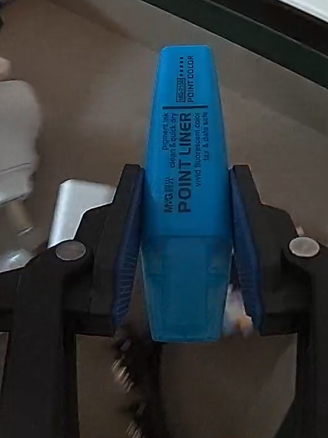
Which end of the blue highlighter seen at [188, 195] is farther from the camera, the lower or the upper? Upper
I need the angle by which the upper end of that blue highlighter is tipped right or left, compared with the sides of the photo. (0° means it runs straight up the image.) Left by 1°
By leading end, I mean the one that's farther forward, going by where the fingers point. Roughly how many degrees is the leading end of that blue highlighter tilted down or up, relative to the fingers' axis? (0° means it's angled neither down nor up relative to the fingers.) Up by 33°
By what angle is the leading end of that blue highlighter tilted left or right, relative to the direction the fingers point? Left by 1°
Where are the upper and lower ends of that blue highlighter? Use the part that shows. [185, 46] and [190, 342]
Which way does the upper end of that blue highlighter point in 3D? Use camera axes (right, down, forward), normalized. x=0.02, y=-0.93, z=0.36
